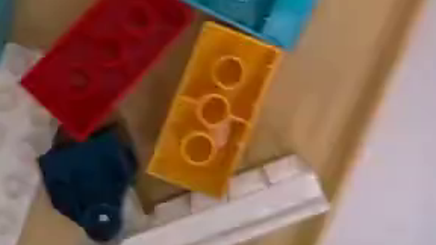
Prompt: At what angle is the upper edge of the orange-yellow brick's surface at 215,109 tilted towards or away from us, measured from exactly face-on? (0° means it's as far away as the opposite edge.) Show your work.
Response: Normal (right, down, forward): x=0.01, y=0.22, z=-0.98
Result: 11 degrees towards us

